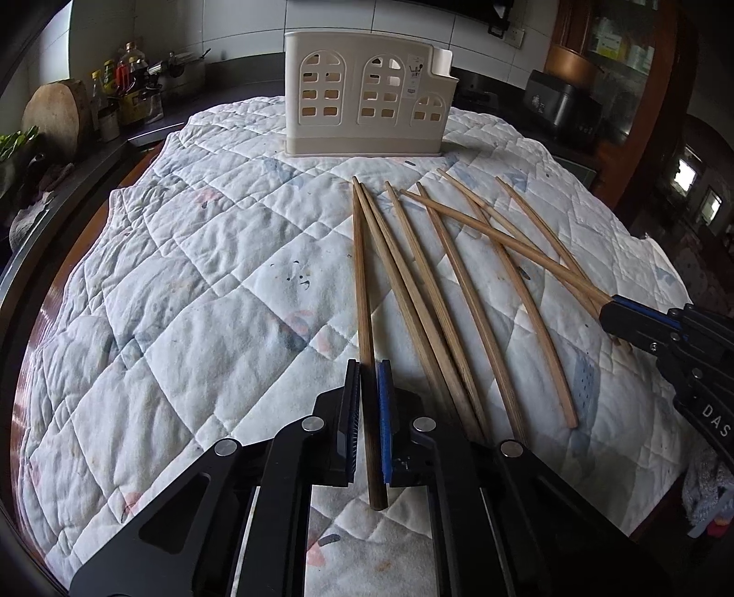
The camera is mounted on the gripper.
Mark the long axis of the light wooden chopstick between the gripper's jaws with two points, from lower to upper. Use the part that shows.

378,510 and 355,188

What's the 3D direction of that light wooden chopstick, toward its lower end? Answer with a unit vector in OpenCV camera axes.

x=0.06, y=0.78, z=-0.63

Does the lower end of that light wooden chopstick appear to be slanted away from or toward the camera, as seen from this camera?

Toward.

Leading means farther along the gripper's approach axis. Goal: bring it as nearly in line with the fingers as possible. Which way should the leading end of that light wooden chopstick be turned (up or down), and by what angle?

Turn it down by 35 degrees.

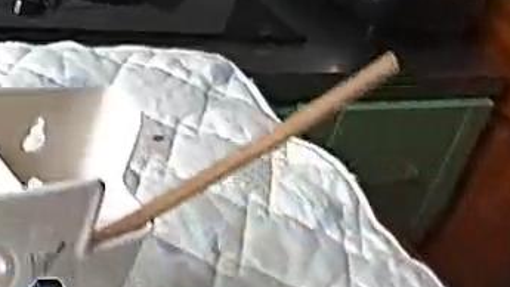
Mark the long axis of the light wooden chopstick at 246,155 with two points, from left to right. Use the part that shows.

90,244 and 398,60

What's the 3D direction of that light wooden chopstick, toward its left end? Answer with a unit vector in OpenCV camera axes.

x=-0.86, y=0.50, z=0.15

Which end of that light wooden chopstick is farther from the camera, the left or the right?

Left.

